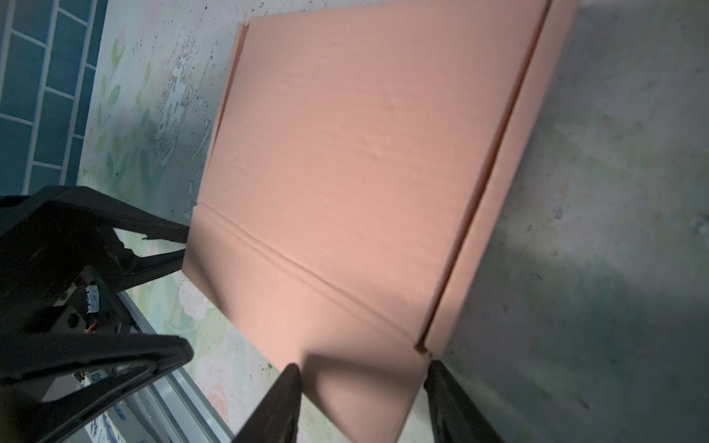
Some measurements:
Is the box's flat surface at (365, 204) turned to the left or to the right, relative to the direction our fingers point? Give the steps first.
Normal (right, down, forward): x=-0.52, y=-0.12, z=-0.85
Fingers: x=0.01, y=-0.42, z=0.91
Result: Left.
